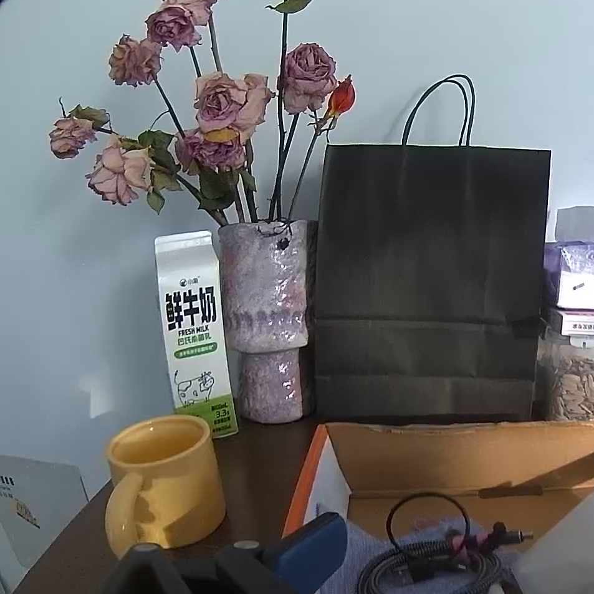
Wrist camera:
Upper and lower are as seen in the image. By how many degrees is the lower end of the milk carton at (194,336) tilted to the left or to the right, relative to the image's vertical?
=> Right by 6 degrees.
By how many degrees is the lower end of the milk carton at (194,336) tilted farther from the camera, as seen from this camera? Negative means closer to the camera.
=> 9
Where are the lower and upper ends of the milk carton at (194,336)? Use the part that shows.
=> (210,439) and (188,232)
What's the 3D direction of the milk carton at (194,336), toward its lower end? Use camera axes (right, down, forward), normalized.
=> (0.06, 0.99, 0.10)
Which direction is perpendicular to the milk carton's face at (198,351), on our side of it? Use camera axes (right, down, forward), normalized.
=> (0.36, 0.09, -0.93)
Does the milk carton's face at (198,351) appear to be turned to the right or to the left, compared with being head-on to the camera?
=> Right.
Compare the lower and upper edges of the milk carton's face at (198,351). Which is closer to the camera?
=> Upper.
